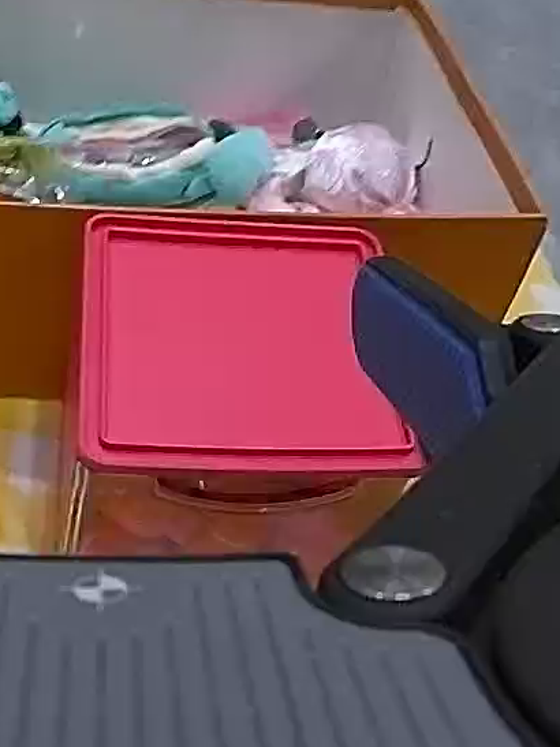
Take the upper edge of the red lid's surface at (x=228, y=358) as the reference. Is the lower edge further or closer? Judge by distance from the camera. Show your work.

Normal (right, down, forward): (0.20, -0.66, -0.73)
Result: closer

